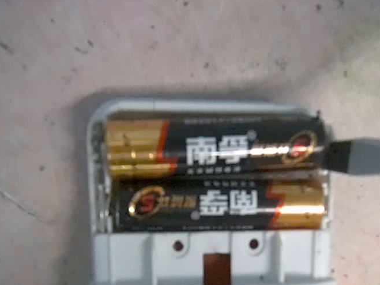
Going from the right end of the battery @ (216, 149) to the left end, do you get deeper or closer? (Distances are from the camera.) Closer
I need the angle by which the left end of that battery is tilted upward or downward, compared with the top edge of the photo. 1° up
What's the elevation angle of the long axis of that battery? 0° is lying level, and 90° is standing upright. 8°
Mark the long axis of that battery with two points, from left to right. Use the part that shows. (105, 148) and (328, 151)
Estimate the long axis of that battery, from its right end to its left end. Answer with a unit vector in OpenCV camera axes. [-1.00, -0.01, -0.08]
